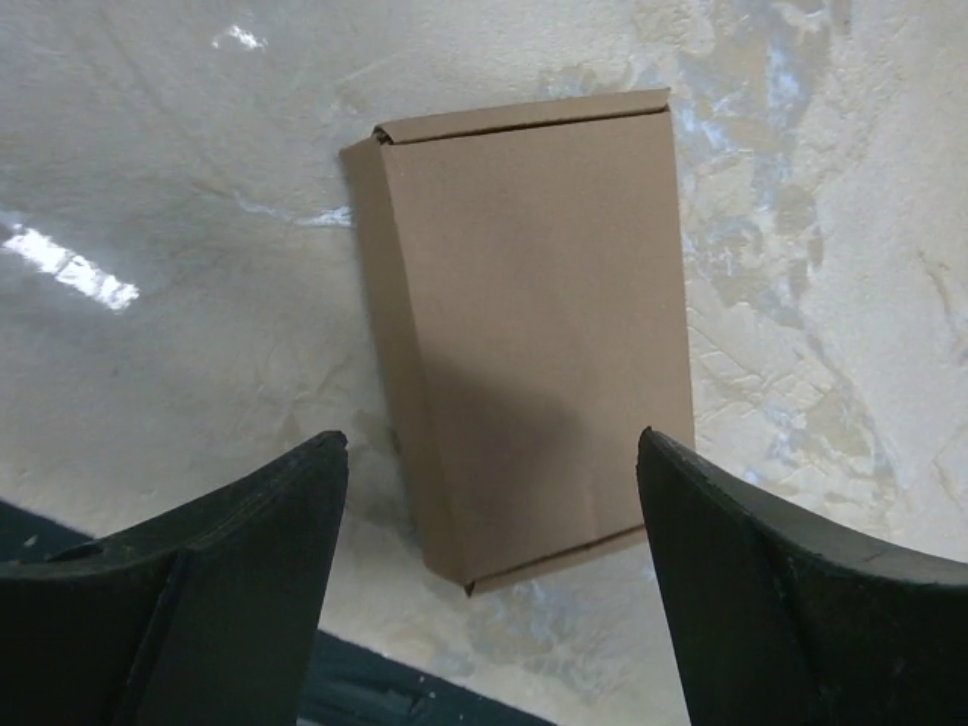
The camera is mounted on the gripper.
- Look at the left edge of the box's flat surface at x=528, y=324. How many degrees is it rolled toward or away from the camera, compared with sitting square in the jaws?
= toward the camera by 19 deg
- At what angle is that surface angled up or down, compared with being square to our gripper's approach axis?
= up by 38 deg
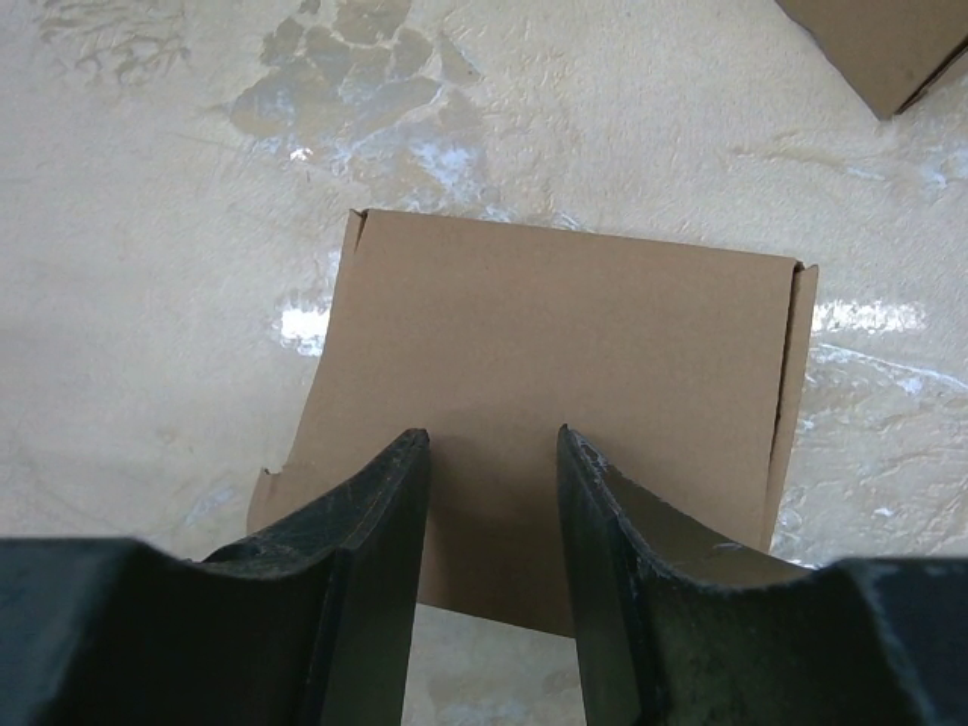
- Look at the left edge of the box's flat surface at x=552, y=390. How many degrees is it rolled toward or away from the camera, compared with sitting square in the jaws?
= away from the camera by 8 deg
